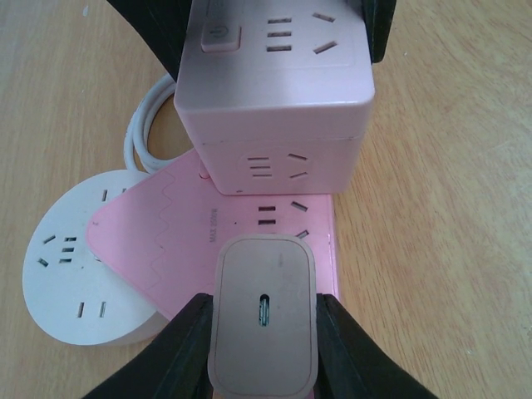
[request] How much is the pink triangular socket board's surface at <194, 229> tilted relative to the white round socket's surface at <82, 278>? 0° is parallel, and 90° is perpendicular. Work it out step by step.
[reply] Normal (right, down, forward): [-0.17, -0.37, -0.91]
Other normal: [-0.16, -0.34, -0.92]
Result: 1 degree
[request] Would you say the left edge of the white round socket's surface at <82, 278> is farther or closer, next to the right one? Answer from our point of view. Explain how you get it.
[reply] Normal (right, down, forward): [-0.16, -0.34, -0.92]
Result: farther
